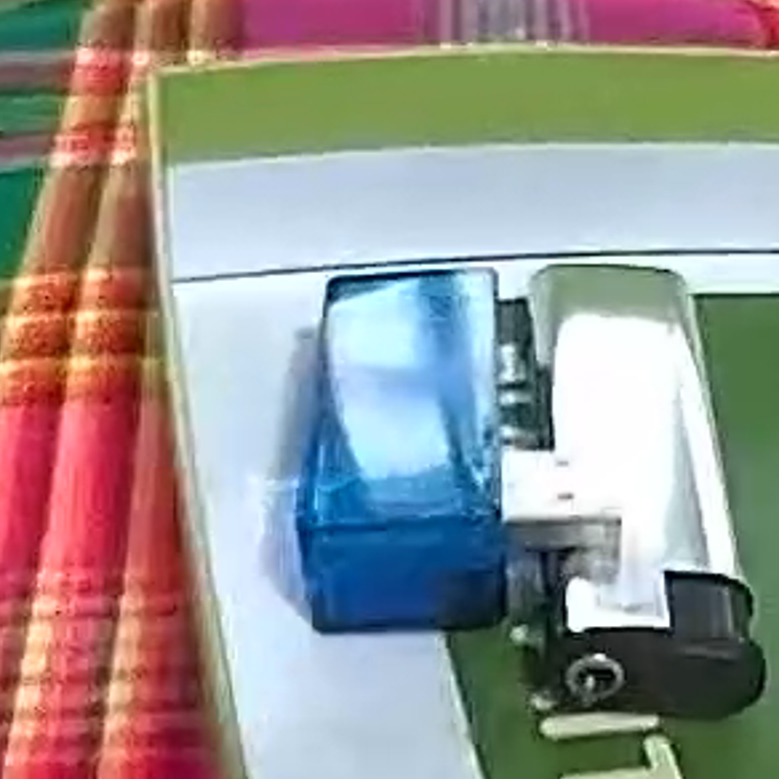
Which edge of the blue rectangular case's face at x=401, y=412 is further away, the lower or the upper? upper
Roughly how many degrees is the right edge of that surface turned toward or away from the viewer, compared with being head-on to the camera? 0°
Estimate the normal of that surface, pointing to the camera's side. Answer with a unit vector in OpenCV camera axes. x=-0.01, y=-0.80, z=-0.60
